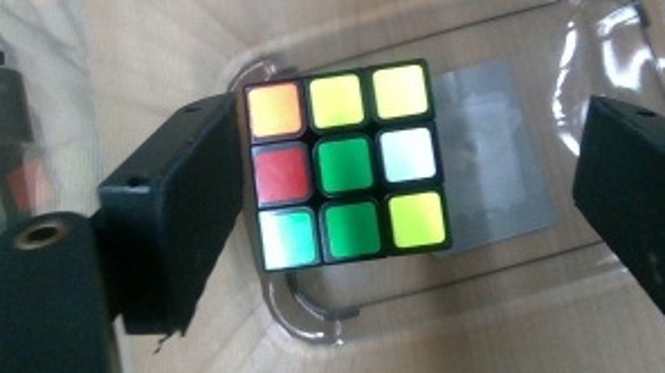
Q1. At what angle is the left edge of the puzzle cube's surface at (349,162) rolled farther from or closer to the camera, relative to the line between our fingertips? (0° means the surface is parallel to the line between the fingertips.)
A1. farther by 4°

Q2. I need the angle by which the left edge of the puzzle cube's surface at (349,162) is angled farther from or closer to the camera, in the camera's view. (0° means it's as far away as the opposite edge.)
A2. farther by 5°

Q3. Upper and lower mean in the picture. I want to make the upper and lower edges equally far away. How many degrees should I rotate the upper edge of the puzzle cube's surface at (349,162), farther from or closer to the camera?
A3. turn it farther from the camera by 2°

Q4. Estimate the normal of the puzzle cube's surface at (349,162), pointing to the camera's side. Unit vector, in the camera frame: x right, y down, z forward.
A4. (-0.11, 0.08, -0.99)

